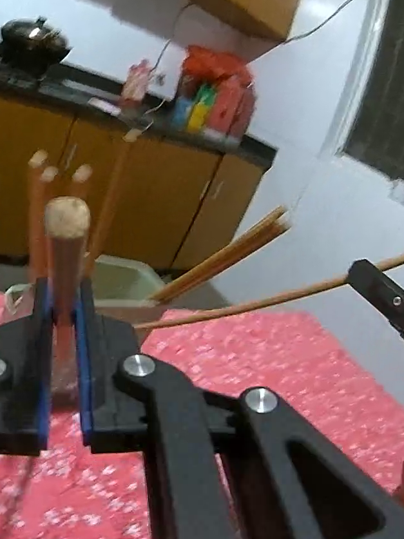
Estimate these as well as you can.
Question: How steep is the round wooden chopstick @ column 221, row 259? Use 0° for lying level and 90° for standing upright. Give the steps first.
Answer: Ends: left column 152, row 304; right column 286, row 210
Axis, right to left (right, down, forward): x=-0.79, y=0.53, z=0.30
Up: x=0.46, y=-0.81, z=-0.36
Result: 64°

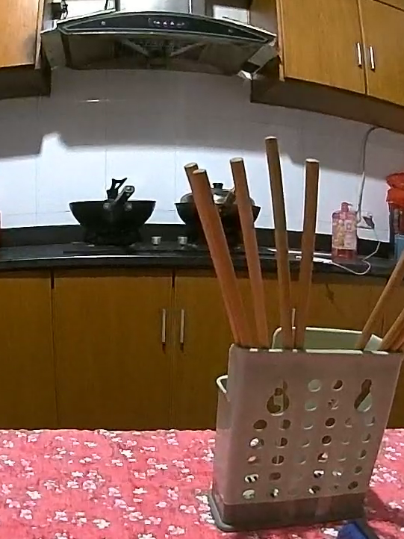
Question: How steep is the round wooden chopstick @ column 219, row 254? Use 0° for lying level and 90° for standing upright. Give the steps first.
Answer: Ends: lower column 242, row 346; upper column 193, row 163
Axis, upper to lower (right, down, forward): x=0.24, y=0.85, z=0.46
Up: x=0.05, y=-0.99, z=-0.09
Result: 61°

